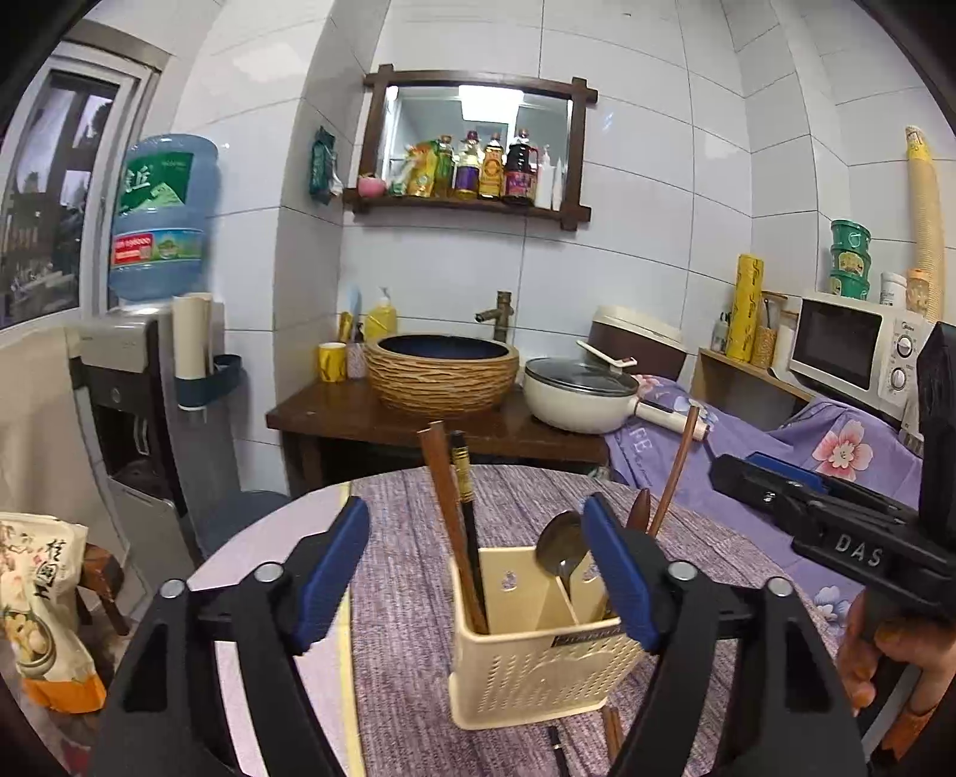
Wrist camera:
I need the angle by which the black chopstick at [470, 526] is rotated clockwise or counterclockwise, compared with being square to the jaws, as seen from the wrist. Counterclockwise by 7°.
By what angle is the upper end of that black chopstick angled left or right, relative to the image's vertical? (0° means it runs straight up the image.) Left by 8°.
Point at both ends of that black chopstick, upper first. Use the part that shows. [457, 430] and [483, 620]
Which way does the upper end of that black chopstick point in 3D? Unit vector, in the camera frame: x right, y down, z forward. x=-0.12, y=-0.99, z=-0.01
